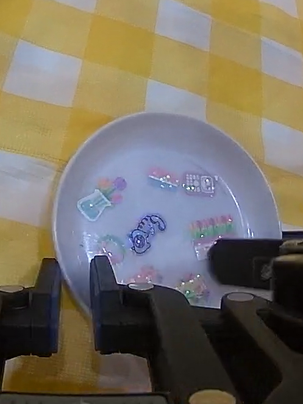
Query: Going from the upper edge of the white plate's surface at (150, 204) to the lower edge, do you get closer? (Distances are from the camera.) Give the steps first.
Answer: Normal (right, down, forward): [0.35, -0.23, -0.91]
Result: yes
